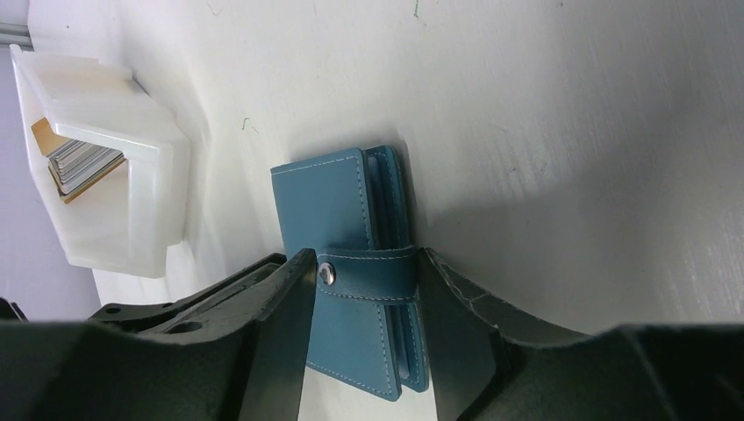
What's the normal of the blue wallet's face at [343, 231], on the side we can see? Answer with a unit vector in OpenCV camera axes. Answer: x=-0.67, y=0.15, z=-0.73
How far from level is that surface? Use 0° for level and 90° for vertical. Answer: 2 deg.
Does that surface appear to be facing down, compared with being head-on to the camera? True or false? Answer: True.
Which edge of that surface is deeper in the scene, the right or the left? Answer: The left edge.
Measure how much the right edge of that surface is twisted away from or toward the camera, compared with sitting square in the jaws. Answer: 42 deg toward the camera.
